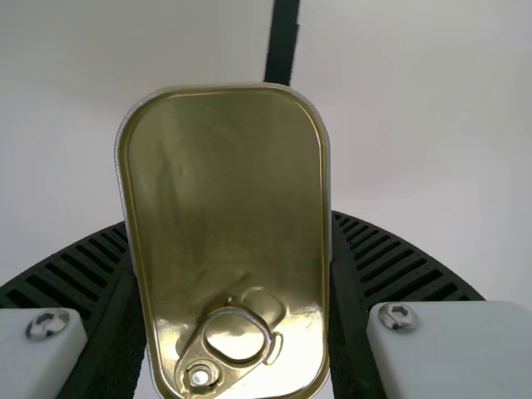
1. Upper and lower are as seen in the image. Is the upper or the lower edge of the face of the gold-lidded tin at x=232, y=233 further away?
Lower.
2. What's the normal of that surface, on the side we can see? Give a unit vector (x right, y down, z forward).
x=0.09, y=0.11, z=-0.99
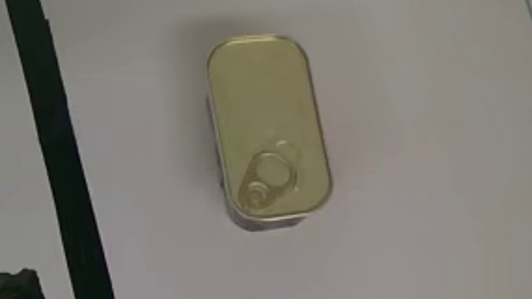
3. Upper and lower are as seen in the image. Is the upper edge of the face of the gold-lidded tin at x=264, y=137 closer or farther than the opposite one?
Farther.
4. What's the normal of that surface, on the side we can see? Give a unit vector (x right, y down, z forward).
x=0.10, y=-0.25, z=-0.96
